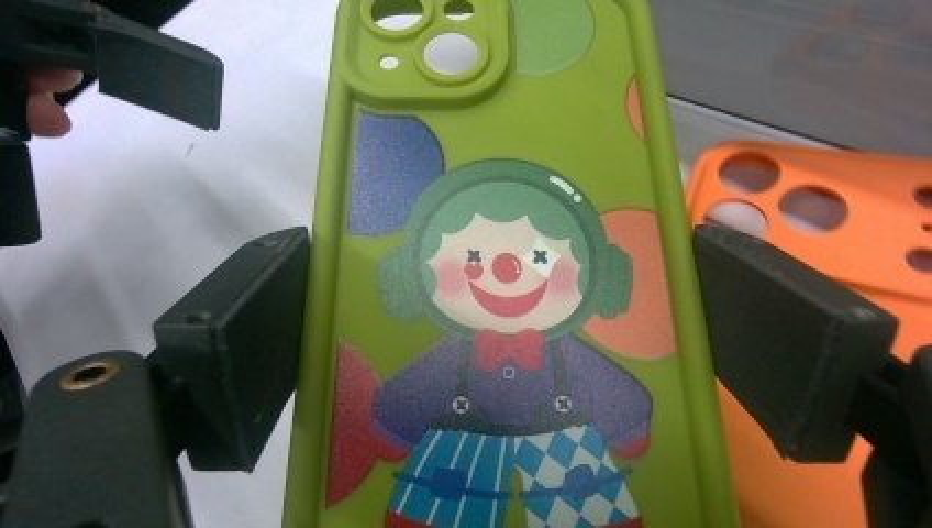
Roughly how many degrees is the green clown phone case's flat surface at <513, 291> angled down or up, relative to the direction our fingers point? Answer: 36° up
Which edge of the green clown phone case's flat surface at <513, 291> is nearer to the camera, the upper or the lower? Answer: the lower edge
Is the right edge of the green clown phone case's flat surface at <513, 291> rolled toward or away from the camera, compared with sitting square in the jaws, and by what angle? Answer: 3° toward the camera
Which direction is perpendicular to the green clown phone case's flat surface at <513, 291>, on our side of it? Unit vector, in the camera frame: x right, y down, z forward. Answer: (-0.04, -0.32, -0.95)
